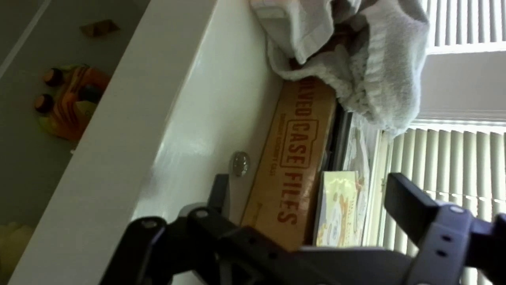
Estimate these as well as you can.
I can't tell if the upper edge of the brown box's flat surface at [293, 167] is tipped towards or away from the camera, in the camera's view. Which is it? Away from the camera.
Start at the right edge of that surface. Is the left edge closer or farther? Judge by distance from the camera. Farther.
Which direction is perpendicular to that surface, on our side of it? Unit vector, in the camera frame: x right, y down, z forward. [-0.32, -0.46, -0.83]
